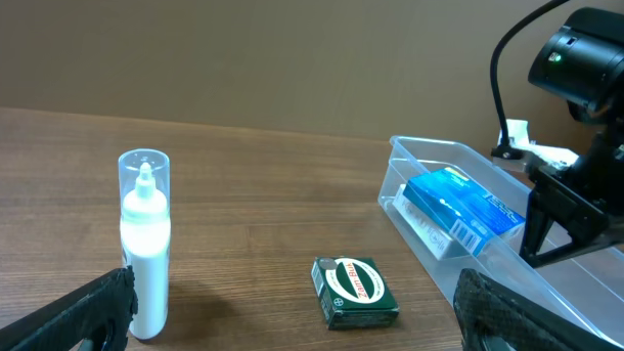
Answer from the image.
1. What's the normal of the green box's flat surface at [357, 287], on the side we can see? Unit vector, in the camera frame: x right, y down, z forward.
x=0.22, y=-0.85, z=-0.49
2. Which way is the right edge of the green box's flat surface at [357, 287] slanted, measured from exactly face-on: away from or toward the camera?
away
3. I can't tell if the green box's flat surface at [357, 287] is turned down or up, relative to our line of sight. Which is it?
up
